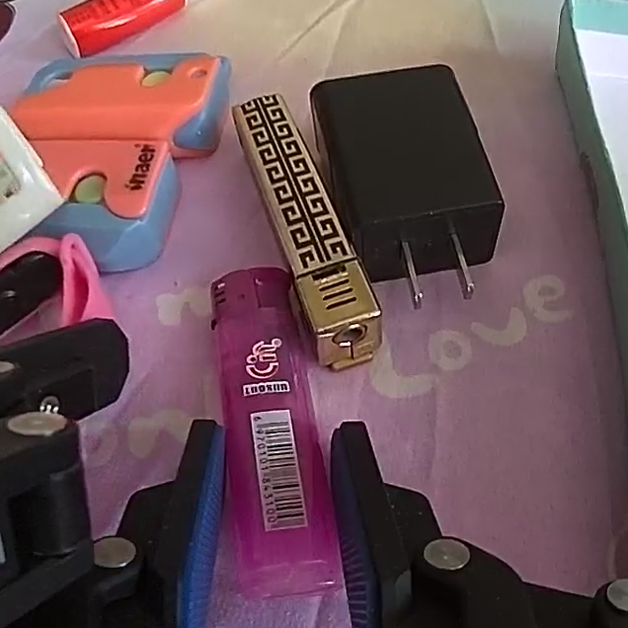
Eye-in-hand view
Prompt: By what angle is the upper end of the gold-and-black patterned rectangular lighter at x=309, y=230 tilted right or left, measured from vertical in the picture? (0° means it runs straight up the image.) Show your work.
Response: Ends: upper x=257, y=97; lower x=359, y=364
Result: 21° left

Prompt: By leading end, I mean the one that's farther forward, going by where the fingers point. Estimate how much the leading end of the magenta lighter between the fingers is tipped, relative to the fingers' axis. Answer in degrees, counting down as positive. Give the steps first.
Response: Ends: upper x=246, y=269; lower x=298, y=595
Axis, lower to upper (right, down, forward): (-0.18, -0.77, 0.62)
Fingers: (-0.07, -0.31, 0.95)
Result: -33

